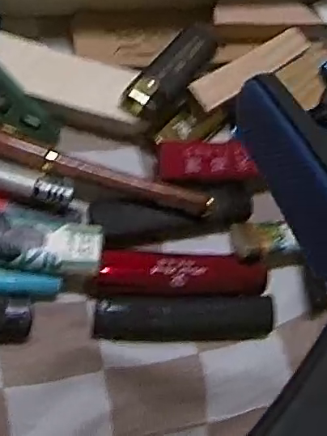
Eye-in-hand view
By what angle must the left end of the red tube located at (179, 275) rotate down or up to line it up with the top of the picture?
turn it 2° down

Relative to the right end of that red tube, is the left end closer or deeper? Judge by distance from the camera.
closer

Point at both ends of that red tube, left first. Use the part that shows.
(88, 269) and (269, 275)

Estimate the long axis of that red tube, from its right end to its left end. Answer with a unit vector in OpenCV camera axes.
(-0.95, -0.10, -0.28)

